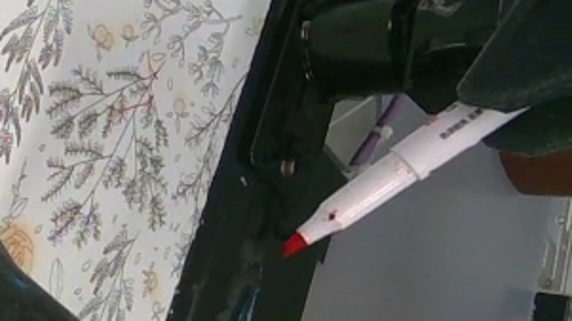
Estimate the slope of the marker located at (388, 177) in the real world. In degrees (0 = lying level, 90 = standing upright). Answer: 42 degrees.
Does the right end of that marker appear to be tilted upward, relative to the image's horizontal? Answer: Yes.
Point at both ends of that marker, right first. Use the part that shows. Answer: (505, 93) and (283, 252)
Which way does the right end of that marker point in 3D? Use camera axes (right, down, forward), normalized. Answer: [0.77, -0.64, -0.03]
